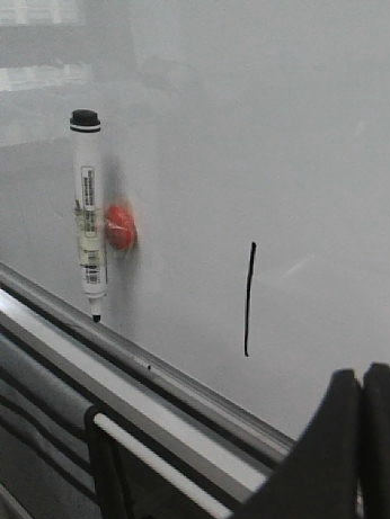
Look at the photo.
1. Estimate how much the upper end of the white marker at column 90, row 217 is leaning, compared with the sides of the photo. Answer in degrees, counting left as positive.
3
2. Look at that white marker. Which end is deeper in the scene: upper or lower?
lower
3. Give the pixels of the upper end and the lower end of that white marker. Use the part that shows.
column 84, row 110 and column 96, row 321
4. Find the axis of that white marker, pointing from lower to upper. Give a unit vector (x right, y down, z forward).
[0.04, -0.86, -0.50]
